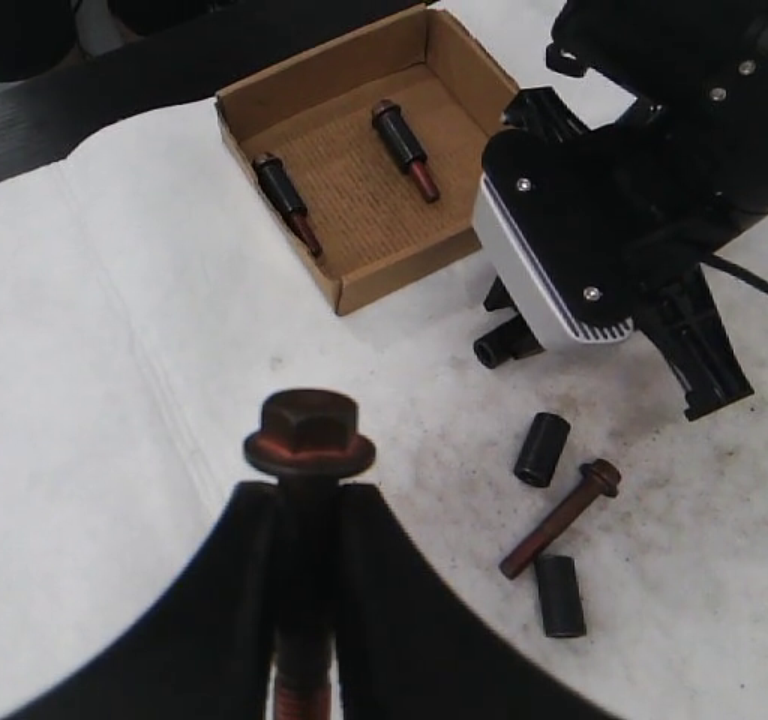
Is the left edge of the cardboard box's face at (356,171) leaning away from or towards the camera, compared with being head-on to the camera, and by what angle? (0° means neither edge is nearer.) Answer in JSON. {"direction": "towards", "degrees": 4}
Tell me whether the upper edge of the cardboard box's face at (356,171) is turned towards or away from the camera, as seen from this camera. Away.
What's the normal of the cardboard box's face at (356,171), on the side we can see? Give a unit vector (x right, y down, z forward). x=0.09, y=-0.40, z=-0.91
